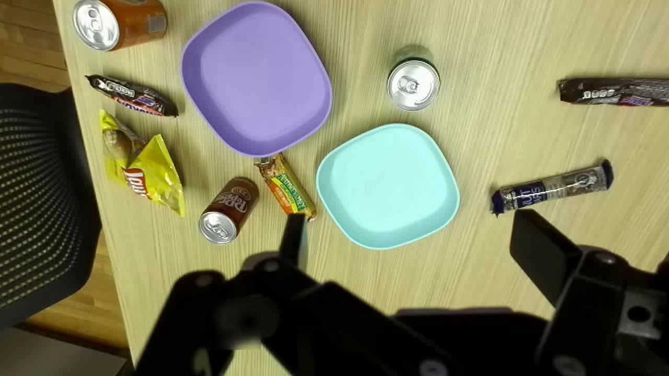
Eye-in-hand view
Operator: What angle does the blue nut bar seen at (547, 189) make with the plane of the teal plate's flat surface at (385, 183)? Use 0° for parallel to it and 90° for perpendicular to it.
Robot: 1°
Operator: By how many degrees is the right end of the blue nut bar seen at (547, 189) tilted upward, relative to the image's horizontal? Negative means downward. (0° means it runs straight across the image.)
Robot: 13
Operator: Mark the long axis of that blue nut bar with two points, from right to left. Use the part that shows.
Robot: (614, 174) and (489, 202)
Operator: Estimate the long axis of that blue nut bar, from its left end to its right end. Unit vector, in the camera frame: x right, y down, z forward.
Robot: x=0.94, y=-0.25, z=-0.25
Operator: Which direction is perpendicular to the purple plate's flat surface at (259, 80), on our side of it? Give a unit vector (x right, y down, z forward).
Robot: x=-0.13, y=0.46, z=-0.88
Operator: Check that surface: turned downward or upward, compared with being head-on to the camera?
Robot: down
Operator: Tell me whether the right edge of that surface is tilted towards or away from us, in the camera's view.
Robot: towards
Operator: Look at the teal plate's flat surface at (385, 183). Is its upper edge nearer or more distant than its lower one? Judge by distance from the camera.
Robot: nearer
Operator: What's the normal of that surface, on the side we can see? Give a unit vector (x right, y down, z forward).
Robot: x=-0.13, y=0.47, z=-0.88
